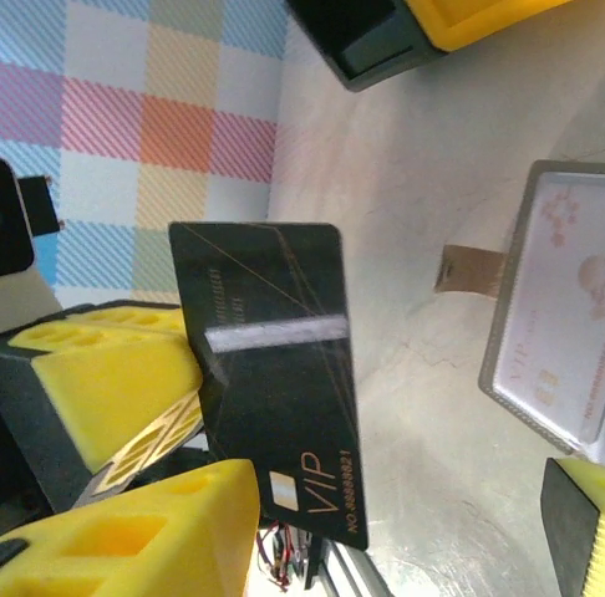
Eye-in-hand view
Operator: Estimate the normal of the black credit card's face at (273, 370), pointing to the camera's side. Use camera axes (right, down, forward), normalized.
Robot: [-0.59, 0.28, -0.76]
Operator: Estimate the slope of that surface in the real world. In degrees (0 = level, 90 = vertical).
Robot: 40 deg
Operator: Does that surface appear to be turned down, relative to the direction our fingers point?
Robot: no
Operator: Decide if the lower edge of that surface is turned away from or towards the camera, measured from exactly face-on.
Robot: away
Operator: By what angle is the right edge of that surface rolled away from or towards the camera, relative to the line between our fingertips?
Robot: 26 deg towards
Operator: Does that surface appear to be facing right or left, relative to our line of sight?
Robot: left
